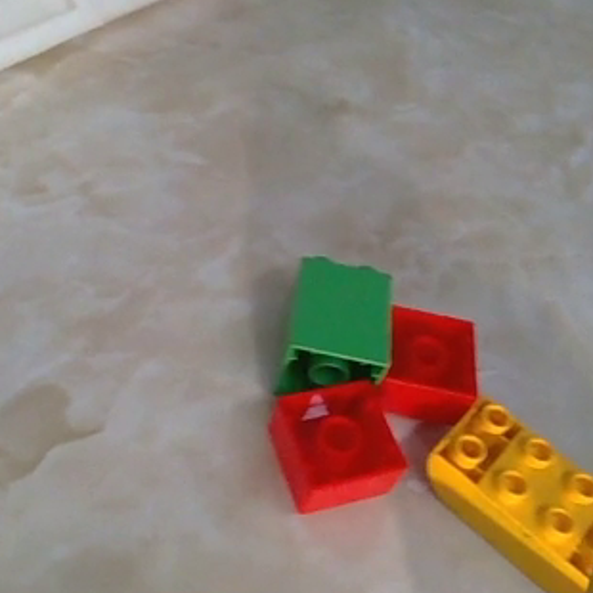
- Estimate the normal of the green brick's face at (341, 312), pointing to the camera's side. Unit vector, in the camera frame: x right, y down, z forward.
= x=0.19, y=-0.62, z=-0.76
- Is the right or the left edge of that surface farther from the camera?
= right
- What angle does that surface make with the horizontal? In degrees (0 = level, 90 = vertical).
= 1 deg
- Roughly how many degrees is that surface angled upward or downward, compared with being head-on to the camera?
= 38 deg up
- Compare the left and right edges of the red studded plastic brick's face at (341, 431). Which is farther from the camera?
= right
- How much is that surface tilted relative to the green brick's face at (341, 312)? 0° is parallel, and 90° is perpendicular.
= 7 deg
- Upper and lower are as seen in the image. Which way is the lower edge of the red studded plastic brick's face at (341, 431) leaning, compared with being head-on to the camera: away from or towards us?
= towards
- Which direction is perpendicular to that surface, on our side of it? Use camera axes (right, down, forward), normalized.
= x=0.22, y=-0.52, z=-0.83
